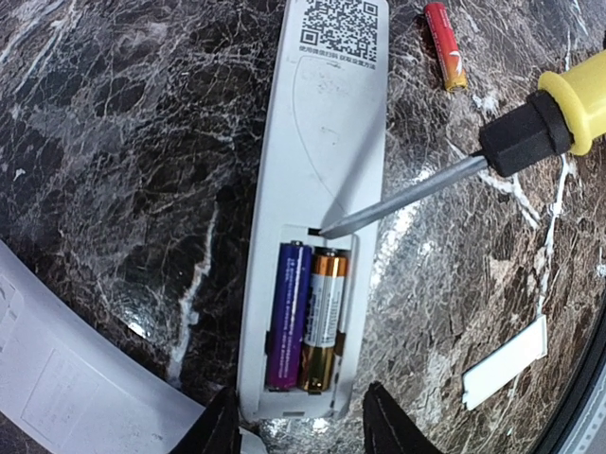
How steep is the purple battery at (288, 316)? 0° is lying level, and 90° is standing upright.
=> 0 deg.
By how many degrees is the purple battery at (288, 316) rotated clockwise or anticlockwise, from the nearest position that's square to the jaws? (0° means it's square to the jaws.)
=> 7 deg clockwise.
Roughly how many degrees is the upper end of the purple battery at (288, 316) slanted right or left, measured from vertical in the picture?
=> 5 deg right.
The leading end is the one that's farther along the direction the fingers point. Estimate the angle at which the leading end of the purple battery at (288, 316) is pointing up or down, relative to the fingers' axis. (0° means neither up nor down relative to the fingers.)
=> 66 deg up.
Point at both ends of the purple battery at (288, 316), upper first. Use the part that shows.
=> (295, 242) and (281, 390)
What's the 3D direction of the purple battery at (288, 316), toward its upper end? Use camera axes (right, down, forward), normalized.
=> (0.09, -1.00, 0.01)
